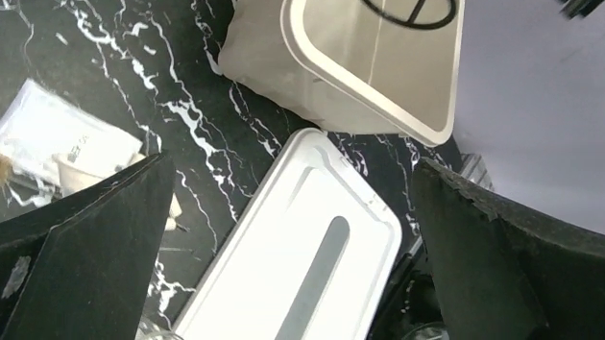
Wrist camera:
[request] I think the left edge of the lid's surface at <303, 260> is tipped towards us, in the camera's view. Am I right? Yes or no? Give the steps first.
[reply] Normal (right, down, forward): (0.65, -0.05, -0.76)
Result: yes
